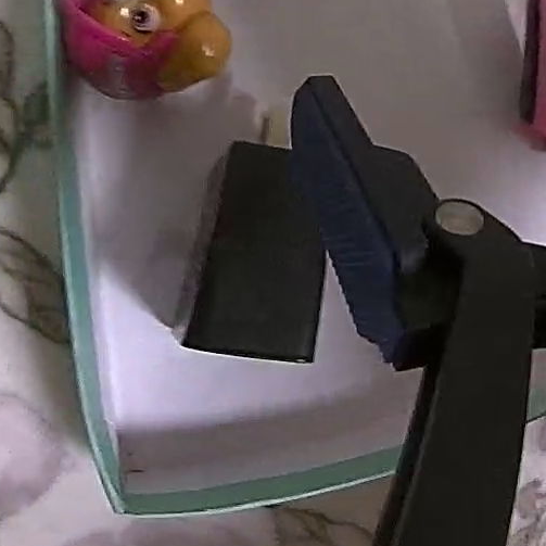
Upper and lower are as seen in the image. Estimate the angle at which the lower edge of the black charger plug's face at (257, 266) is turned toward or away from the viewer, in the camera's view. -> 4 degrees toward
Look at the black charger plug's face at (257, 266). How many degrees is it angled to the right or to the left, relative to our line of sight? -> 6 degrees right
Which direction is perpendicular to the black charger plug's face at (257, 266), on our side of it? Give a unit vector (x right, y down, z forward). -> (0.13, -0.07, -0.99)
